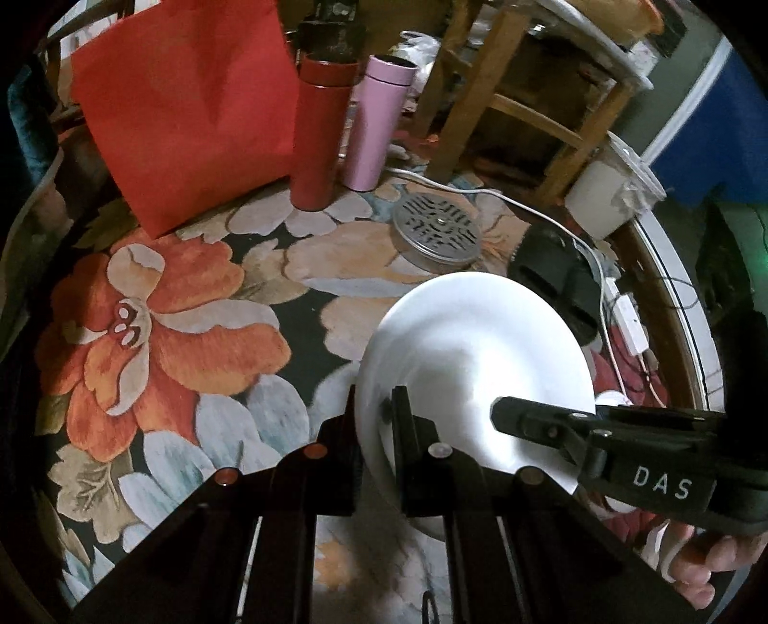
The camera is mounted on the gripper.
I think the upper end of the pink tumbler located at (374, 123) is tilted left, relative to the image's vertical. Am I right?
no
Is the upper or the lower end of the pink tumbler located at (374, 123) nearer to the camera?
upper
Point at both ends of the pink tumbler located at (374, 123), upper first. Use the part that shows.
(396, 56) and (355, 191)
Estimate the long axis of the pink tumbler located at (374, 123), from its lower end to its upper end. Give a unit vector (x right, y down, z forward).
[0.26, -0.45, -0.85]
